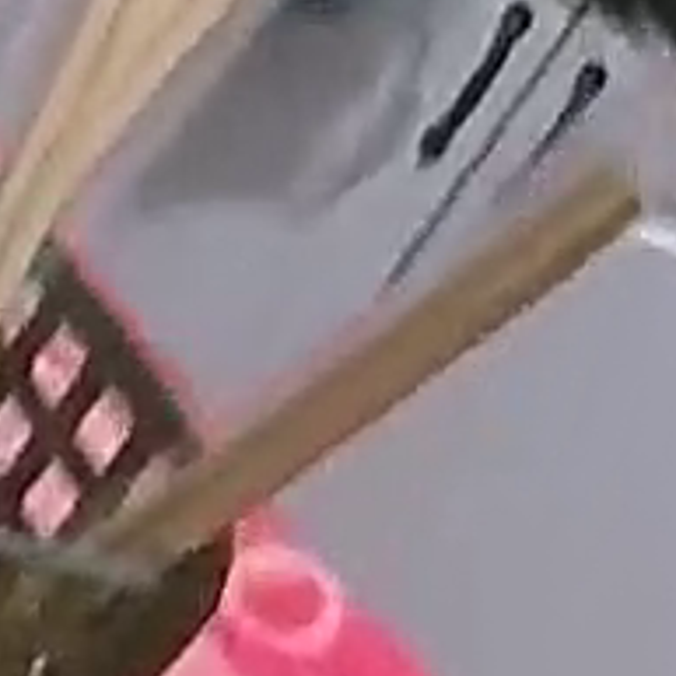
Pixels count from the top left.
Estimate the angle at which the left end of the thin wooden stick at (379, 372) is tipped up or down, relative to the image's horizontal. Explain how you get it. Ends: left (119, 558); right (631, 180)
Result: 36 deg down
